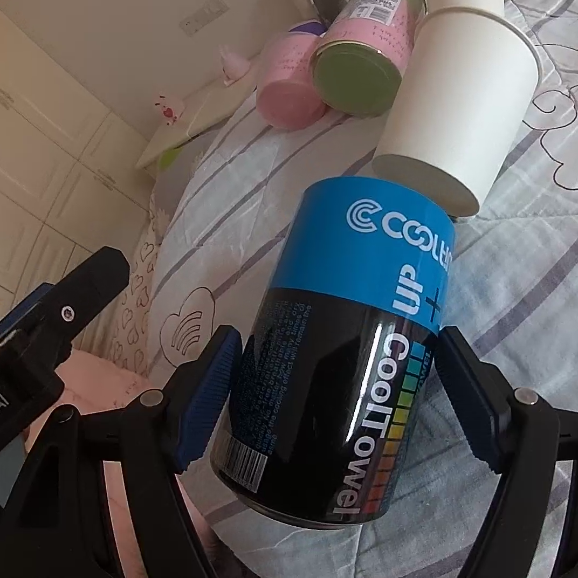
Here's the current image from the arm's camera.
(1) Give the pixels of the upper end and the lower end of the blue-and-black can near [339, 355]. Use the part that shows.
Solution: [380, 180] and [292, 524]
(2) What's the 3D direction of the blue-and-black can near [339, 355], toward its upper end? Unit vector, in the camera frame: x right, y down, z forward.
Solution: [0.28, -0.94, 0.18]
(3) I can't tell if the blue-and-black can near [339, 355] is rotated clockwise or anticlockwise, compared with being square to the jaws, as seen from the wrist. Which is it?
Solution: Clockwise.
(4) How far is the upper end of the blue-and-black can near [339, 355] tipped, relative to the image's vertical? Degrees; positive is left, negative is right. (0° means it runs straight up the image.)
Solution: -14
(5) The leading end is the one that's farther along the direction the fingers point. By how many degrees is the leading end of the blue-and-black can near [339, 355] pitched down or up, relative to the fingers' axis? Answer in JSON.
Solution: {"direction": "up", "degrees": 55}
